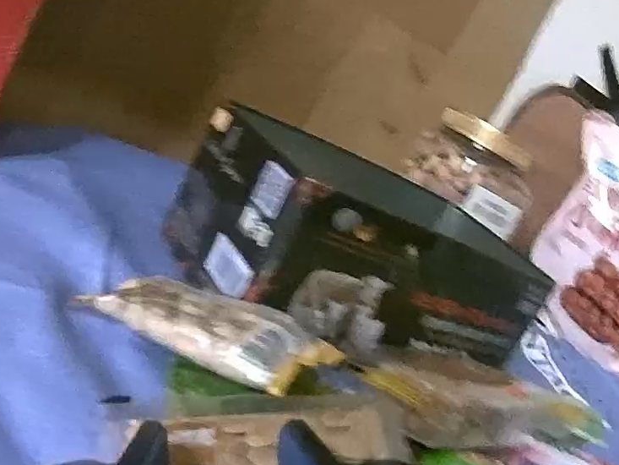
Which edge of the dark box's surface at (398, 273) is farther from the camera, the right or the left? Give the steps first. Normal (right, down, forward): x=0.45, y=0.43, z=-0.79
Result: right
